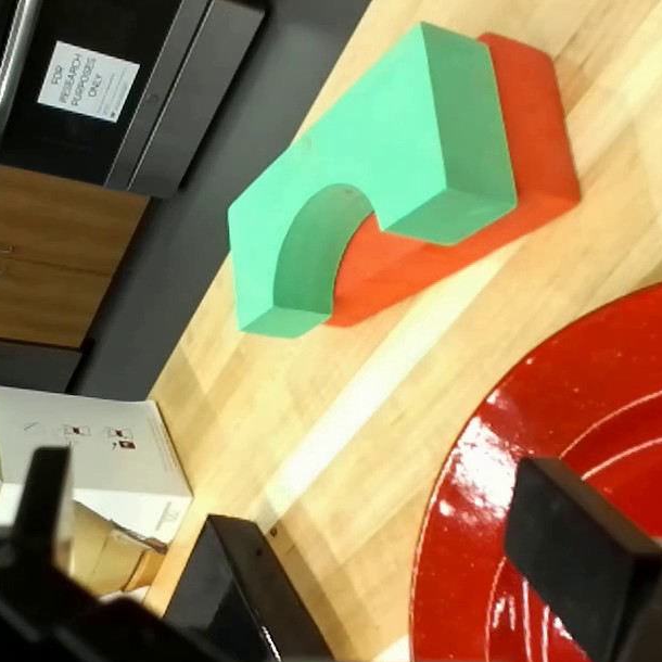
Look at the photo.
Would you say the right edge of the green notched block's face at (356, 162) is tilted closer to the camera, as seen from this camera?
Yes
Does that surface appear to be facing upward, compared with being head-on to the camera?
Yes
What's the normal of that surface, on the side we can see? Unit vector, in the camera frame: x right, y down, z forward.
(-0.81, -0.12, -0.58)
